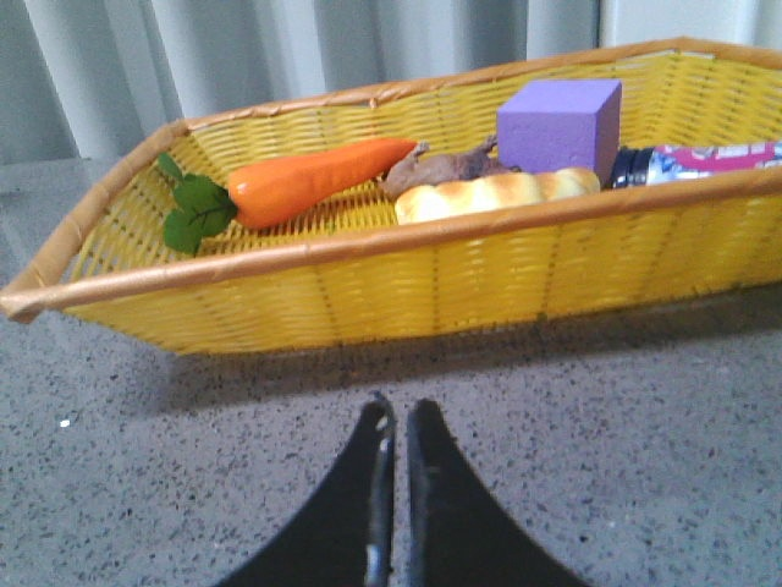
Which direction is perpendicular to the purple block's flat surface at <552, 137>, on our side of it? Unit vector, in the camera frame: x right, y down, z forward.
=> [-0.54, 0.49, -0.68]
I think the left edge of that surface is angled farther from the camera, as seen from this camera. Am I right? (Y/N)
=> Y
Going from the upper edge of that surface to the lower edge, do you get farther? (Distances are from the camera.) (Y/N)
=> Y
